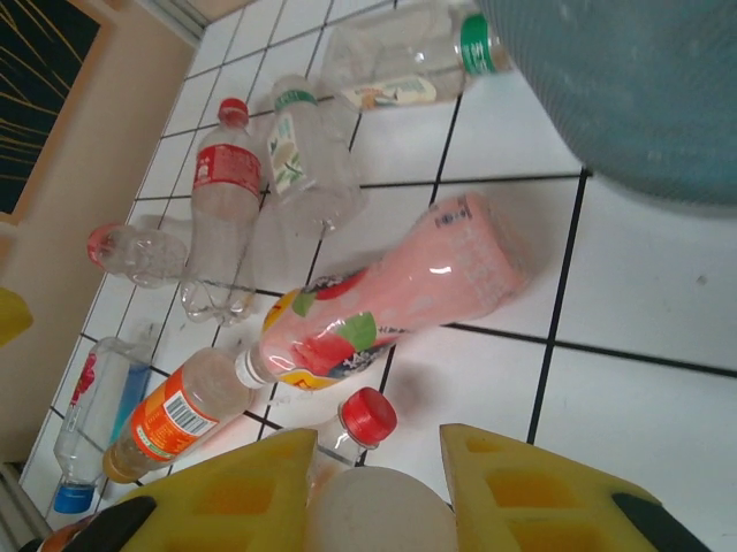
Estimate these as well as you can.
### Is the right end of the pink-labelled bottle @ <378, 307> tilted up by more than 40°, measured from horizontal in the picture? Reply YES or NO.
NO

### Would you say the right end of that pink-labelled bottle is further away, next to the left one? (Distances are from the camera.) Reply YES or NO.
NO

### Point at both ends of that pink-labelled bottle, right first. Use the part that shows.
<512, 234> and <242, 380>

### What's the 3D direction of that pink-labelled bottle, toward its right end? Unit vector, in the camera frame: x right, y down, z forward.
(0.77, -0.45, -0.44)

